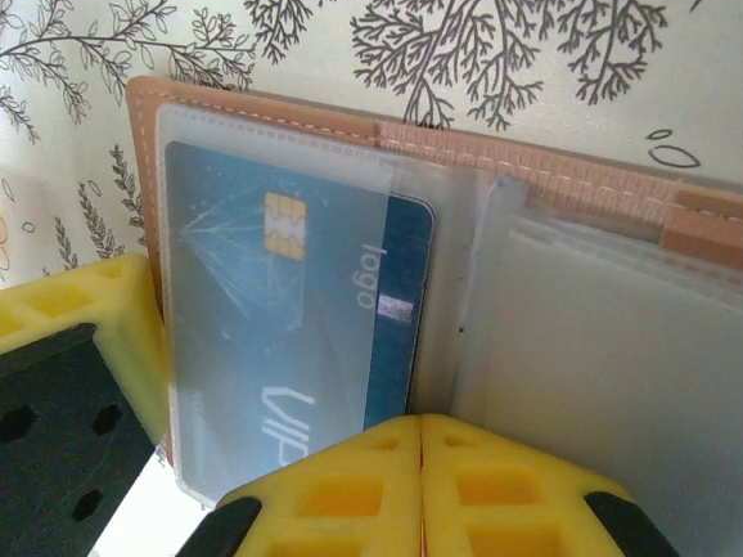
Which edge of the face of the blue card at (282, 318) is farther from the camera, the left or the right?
the left edge
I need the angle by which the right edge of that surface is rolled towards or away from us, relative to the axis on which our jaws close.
towards us by 23 degrees
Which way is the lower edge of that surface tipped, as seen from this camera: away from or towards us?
away from us
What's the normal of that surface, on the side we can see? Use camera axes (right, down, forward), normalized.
[-0.46, 0.32, -0.83]
